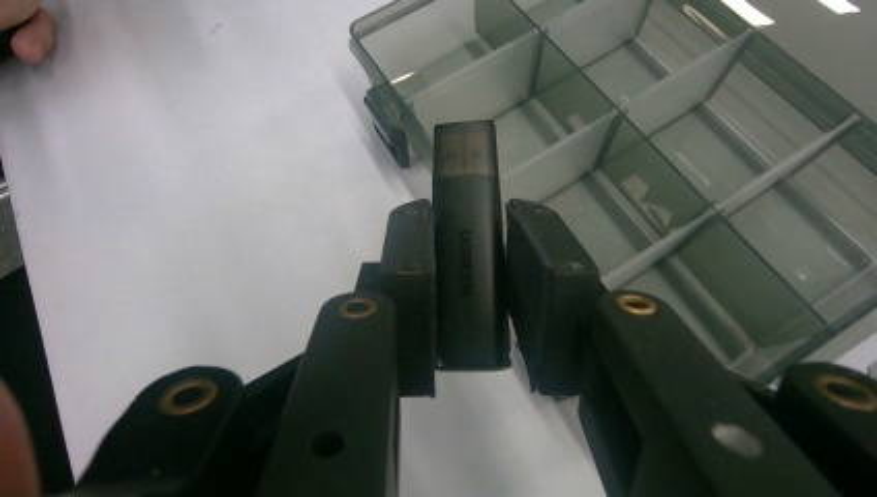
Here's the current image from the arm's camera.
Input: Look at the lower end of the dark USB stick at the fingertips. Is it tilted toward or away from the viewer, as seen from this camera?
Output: toward
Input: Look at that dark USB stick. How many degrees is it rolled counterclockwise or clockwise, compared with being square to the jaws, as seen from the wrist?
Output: 2 degrees CCW
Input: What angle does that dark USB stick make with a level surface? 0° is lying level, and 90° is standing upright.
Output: 1 degree
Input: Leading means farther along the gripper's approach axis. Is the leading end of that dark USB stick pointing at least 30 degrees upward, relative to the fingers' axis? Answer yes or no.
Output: yes
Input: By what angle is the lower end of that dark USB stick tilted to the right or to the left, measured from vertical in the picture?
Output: 3 degrees right
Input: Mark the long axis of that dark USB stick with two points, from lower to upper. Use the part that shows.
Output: <474, 369> and <464, 124>
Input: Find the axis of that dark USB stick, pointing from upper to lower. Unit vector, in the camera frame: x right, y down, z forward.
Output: x=0.02, y=0.94, z=-0.33
